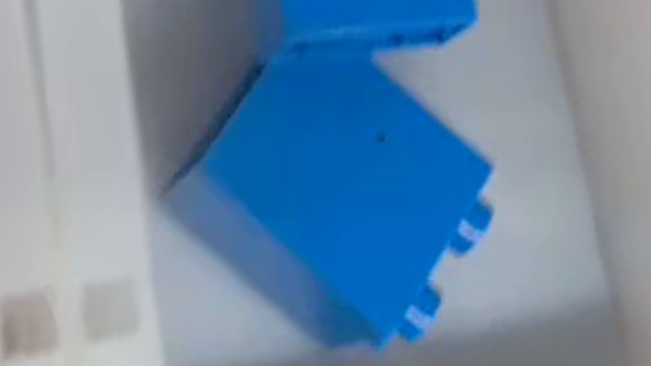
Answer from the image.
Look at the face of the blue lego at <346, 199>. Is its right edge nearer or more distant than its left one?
More distant.
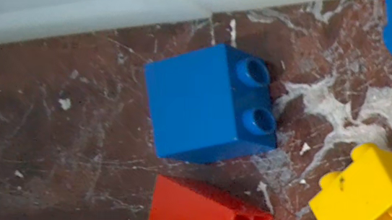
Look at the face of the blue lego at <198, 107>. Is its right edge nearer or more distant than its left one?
Nearer.
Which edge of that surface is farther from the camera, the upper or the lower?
Upper.
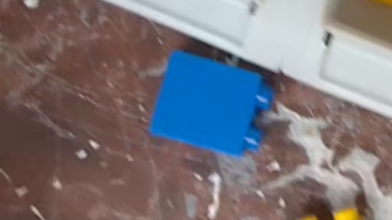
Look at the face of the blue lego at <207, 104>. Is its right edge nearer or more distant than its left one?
Nearer.
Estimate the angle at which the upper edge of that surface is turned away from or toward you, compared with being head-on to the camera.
0°.
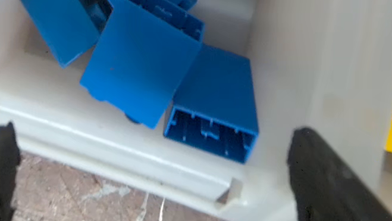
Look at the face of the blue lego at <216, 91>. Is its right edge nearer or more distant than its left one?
More distant.
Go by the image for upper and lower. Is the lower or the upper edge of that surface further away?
Upper.
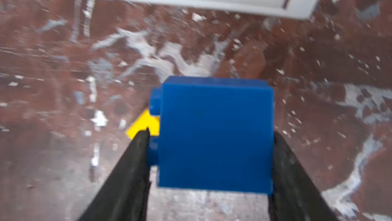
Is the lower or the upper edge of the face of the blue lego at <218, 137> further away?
Lower.
